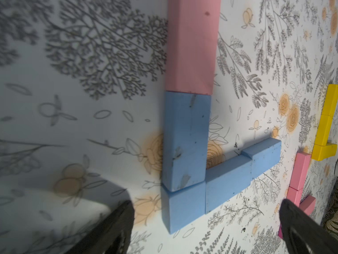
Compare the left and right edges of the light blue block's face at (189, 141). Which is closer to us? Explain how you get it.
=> Normal (right, down, forward): [0.42, 0.21, -0.88]
Result: left
